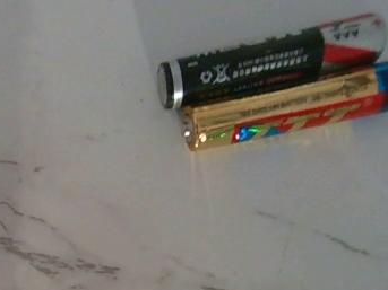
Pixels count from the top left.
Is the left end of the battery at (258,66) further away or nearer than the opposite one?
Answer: nearer
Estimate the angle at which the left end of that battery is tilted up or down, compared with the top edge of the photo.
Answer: down by 12 deg
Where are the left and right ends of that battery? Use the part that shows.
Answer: (157,87) and (385,38)
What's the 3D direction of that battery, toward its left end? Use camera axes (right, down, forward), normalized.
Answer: x=-0.96, y=0.14, z=-0.24
